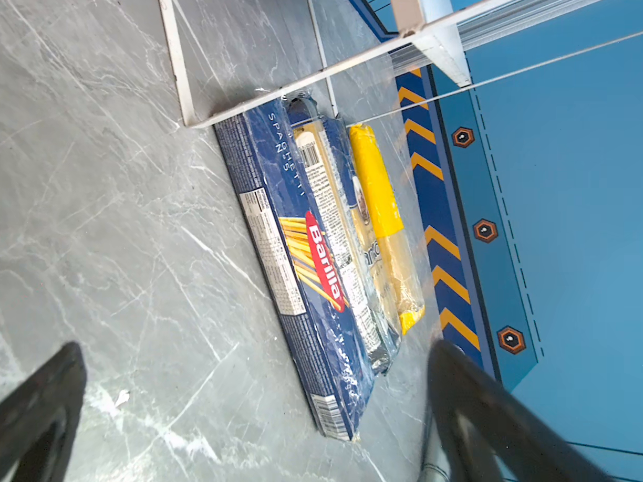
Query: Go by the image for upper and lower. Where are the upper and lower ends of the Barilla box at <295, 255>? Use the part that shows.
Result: <248, 110> and <355, 438>
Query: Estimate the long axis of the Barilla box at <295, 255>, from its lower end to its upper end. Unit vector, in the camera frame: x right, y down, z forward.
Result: x=-0.30, y=-0.90, z=-0.31
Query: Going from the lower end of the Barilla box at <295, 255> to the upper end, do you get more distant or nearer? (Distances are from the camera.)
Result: Nearer.
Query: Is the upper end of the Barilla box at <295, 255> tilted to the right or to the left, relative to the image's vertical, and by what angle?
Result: To the left by 18°.
